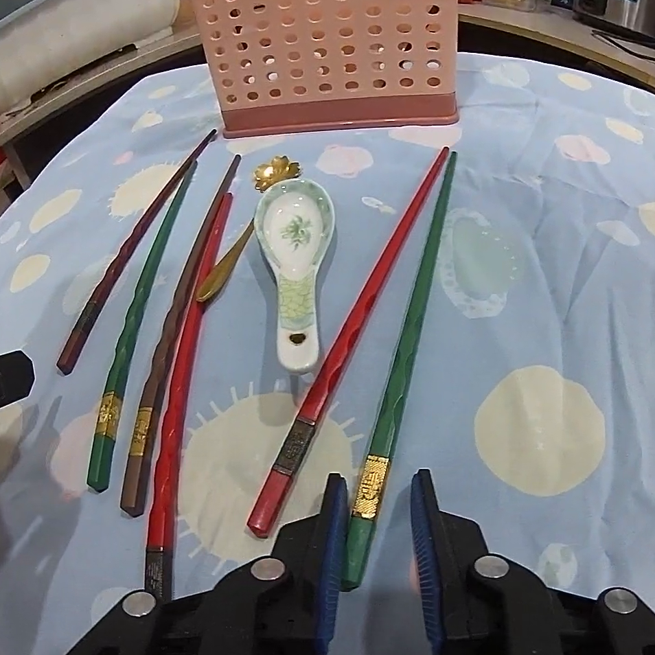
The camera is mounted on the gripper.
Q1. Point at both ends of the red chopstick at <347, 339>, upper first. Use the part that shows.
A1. <447, 147> and <255, 536>

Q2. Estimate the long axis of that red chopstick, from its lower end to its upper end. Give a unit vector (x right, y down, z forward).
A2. x=0.39, y=-0.73, z=0.56

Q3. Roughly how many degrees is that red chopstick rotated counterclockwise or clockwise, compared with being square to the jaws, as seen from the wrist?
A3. 27 deg CW.

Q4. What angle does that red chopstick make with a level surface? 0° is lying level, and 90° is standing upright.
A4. 1 deg.

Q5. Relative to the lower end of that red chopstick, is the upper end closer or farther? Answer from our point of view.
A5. Farther.

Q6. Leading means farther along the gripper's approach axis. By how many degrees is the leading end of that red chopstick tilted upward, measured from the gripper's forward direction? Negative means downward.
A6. 43

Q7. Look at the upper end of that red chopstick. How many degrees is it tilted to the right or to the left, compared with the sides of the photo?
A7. 26 deg right.

